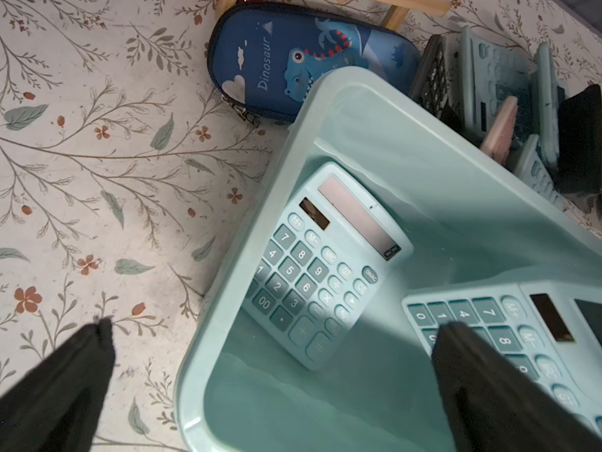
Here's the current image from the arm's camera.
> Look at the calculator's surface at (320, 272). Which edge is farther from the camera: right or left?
right
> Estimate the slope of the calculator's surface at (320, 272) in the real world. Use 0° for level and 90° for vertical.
8°
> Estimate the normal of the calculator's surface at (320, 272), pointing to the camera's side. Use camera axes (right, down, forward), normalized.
x=0.28, y=0.14, z=-0.95
